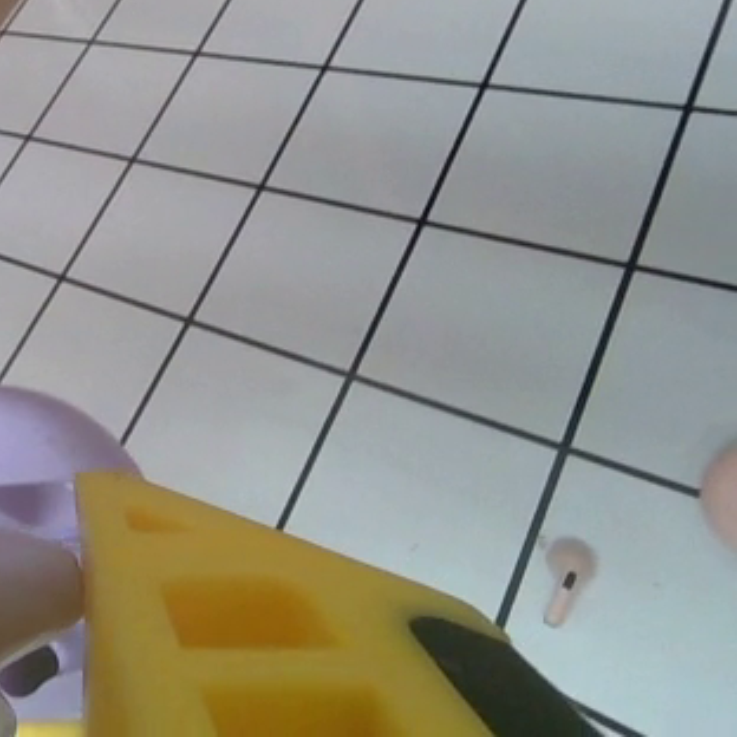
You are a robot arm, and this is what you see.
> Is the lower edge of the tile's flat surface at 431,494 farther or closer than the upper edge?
closer
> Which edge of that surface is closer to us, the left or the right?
the right edge
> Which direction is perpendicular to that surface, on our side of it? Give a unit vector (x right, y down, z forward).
(-0.18, -0.44, -0.88)
